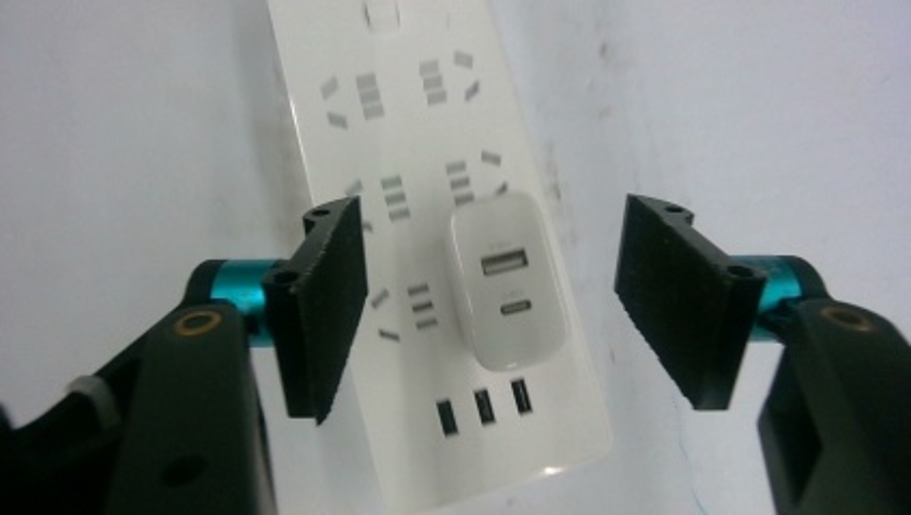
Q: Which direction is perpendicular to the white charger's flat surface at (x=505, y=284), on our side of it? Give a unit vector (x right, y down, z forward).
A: x=0.06, y=-0.14, z=-0.99
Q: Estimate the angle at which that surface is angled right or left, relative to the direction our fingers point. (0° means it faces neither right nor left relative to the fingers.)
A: Right by 3°
